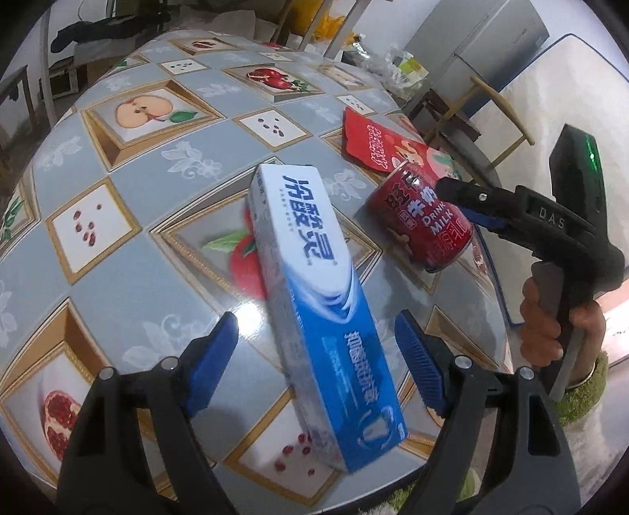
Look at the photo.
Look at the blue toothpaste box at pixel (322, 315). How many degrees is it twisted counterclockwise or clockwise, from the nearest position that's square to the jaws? 20 degrees CCW.
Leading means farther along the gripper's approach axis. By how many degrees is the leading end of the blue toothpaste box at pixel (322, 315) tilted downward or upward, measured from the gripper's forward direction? 52 degrees up.
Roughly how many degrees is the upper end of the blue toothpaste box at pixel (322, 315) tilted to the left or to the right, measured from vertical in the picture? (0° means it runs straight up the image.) 16 degrees left.
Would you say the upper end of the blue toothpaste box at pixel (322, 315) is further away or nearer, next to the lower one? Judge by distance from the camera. Further away.
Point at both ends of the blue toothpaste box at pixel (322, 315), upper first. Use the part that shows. (279, 159) and (369, 467)
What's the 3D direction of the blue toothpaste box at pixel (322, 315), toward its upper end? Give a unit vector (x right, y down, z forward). [-0.26, -0.90, 0.36]
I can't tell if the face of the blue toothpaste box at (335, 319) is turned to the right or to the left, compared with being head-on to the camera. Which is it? Right.
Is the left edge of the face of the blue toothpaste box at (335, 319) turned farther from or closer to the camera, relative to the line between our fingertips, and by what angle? 23 degrees closer.
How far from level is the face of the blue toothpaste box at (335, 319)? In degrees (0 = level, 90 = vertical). 0 degrees.
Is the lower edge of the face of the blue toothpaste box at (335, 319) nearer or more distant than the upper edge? Nearer.
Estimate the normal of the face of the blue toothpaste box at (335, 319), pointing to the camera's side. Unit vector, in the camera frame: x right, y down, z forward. [0.39, -0.43, -0.81]
